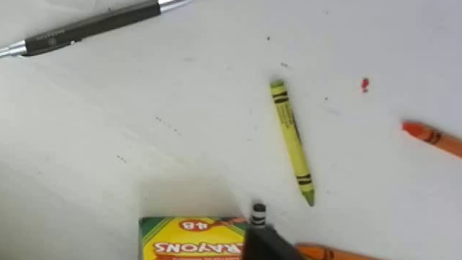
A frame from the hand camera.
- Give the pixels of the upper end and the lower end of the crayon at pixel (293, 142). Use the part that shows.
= (275, 79) and (311, 206)
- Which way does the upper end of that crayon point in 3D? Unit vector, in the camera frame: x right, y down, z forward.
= (-0.28, -0.91, -0.31)
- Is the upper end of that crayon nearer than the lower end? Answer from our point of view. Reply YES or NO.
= YES
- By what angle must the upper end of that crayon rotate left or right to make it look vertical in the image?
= Turn it right by 16°.
